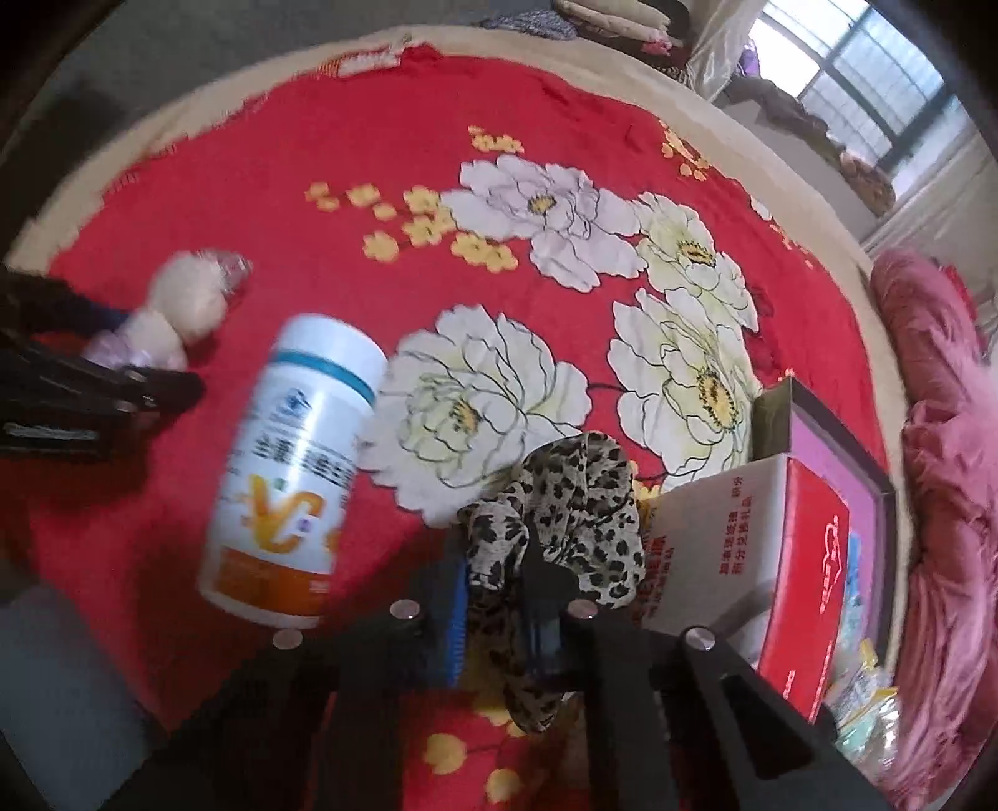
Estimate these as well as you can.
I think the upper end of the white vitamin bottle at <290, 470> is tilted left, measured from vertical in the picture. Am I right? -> no
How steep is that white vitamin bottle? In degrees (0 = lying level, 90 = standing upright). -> 3°
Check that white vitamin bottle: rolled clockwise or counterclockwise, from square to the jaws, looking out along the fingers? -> clockwise
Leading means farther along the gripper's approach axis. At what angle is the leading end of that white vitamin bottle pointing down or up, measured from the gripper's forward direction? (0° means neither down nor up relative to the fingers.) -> up by 55°
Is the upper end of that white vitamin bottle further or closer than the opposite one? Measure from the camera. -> further
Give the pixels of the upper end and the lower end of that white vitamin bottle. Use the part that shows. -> <344, 322> and <258, 624>
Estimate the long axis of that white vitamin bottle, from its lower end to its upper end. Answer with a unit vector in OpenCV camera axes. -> x=0.16, y=-0.89, z=0.42
